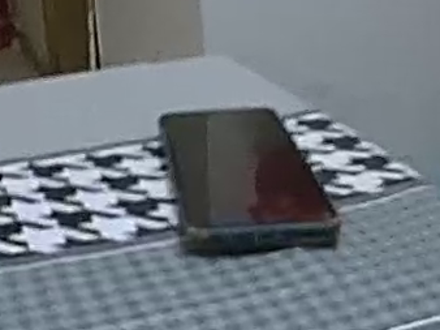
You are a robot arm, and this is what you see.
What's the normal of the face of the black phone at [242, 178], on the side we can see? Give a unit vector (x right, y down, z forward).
x=-0.01, y=-0.92, z=-0.40

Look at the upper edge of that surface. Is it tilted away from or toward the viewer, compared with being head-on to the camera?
away

